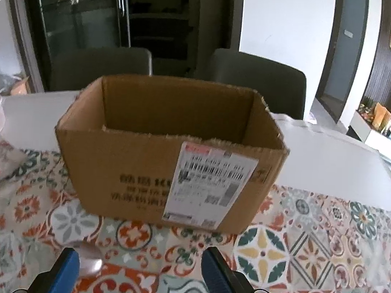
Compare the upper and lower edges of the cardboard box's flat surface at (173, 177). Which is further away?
Lower.
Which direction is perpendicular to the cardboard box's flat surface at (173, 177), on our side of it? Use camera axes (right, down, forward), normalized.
[-0.03, 0.62, -0.79]
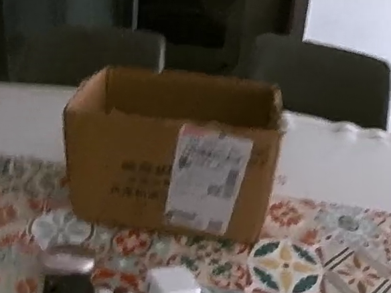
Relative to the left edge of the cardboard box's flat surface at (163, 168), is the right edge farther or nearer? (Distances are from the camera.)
Nearer.
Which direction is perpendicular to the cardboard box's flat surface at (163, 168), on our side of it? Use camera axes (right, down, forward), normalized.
[-0.12, 0.49, -0.86]
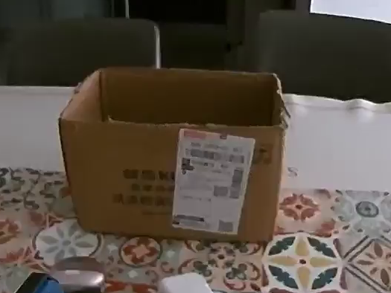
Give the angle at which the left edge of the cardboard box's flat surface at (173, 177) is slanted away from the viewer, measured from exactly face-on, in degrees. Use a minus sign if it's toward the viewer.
10
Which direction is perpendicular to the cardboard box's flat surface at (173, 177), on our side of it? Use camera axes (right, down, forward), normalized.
[-0.10, 0.53, -0.84]
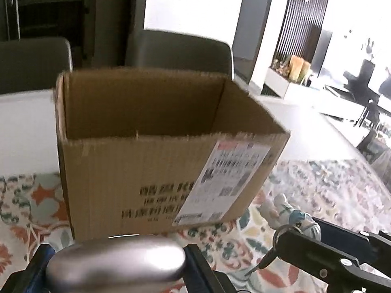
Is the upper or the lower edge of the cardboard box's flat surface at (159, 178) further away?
Lower.
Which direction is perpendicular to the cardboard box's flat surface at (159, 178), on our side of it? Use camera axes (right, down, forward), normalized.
[0.38, 0.64, -0.67]
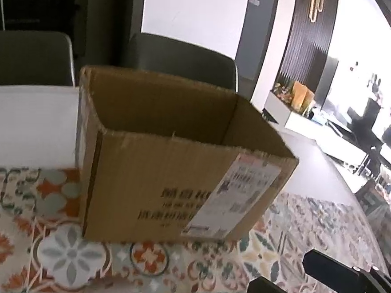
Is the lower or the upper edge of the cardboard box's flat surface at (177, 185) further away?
Lower.
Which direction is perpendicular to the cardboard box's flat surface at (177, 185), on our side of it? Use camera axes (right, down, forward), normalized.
[0.35, 0.62, -0.70]
